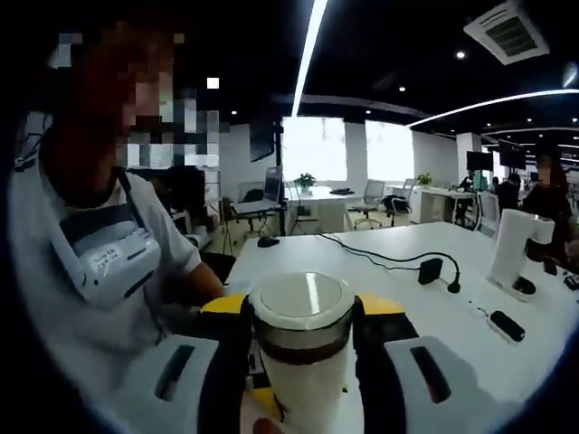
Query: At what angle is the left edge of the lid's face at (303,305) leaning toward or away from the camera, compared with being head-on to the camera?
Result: 0°
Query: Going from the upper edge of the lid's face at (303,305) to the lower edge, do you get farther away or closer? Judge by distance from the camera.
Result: Closer
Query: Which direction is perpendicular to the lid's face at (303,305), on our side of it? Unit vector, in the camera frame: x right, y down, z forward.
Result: x=-0.02, y=-0.95, z=-0.31
